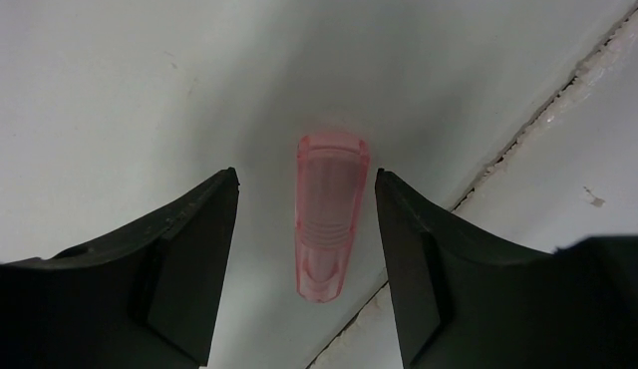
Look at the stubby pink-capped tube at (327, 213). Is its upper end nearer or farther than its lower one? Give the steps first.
Ends: upper (337, 132); lower (317, 302)
Axis, lower to upper (right, down, forward): [0.08, -0.82, -0.57]
Result: nearer
